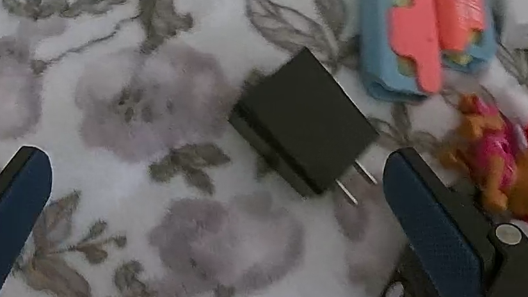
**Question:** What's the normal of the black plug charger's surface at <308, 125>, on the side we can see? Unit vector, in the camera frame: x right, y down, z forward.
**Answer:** (0.19, -0.16, -0.97)

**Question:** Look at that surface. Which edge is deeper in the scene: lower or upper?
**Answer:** the upper edge

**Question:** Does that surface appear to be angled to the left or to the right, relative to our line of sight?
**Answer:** to the right

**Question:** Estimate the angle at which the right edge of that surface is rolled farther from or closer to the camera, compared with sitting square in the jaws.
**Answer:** 3° farther from the camera

